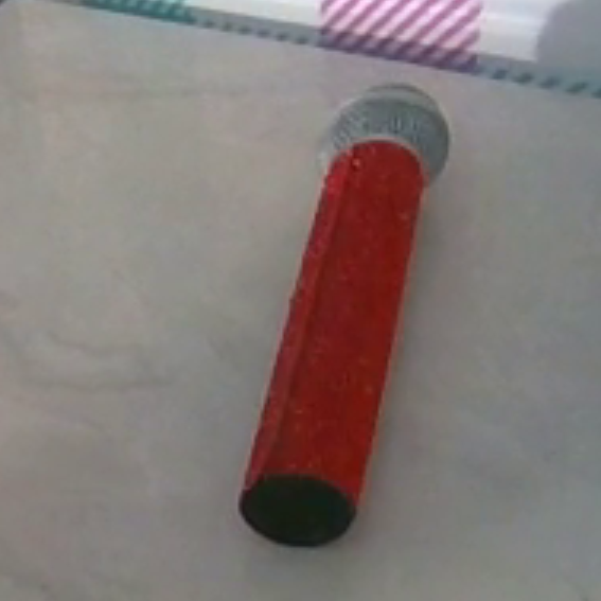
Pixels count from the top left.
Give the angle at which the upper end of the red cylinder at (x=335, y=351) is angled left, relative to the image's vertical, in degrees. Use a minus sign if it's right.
-13
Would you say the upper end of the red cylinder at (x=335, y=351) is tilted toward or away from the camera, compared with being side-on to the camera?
away from the camera
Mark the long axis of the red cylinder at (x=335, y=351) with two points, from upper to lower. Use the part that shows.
(x=385, y=140) and (x=290, y=545)
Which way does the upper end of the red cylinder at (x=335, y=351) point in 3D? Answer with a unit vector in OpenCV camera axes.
(0.14, -0.64, 0.75)
